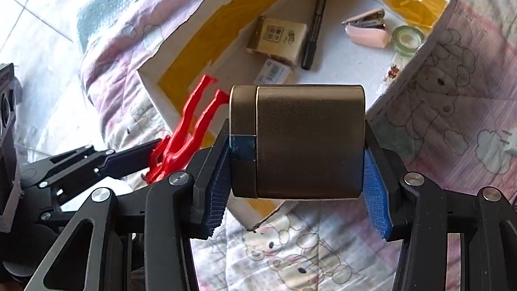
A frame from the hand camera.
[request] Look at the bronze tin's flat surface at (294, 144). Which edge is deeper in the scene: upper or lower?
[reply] The lower edge
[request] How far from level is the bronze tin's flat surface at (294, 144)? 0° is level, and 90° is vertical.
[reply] 21°
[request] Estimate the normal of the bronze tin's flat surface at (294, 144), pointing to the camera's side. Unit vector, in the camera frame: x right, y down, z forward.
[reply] x=-0.14, y=0.20, z=-0.97
